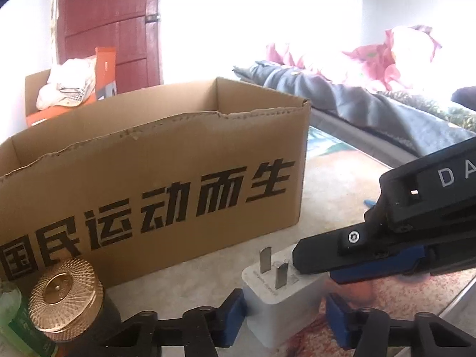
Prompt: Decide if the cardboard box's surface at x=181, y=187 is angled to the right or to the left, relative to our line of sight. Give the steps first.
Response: Normal (right, down, forward): (0.38, 0.44, -0.81)
Result: to the right

